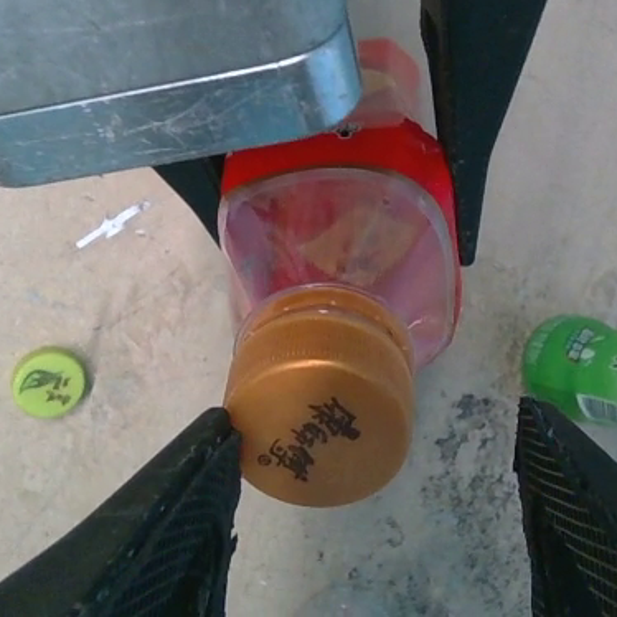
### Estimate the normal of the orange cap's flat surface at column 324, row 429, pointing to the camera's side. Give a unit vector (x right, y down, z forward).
(-0.04, 0.49, -0.87)

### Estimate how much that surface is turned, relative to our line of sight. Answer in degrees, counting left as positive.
1

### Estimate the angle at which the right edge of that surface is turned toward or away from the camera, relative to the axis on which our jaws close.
4 degrees away from the camera

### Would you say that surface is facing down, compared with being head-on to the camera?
Yes

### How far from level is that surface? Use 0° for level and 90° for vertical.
32 degrees

